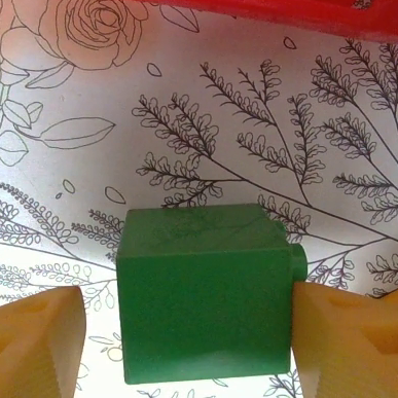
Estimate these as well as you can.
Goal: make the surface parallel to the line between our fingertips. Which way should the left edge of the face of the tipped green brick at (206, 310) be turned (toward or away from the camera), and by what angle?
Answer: Turn it 3 deg away from the camera.
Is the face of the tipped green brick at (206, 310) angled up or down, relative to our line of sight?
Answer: Down.
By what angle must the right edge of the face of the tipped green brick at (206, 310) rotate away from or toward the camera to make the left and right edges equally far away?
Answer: Turn it 7 deg toward the camera.
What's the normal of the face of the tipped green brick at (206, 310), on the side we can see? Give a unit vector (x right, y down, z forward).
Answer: [0.09, 0.26, -0.96]
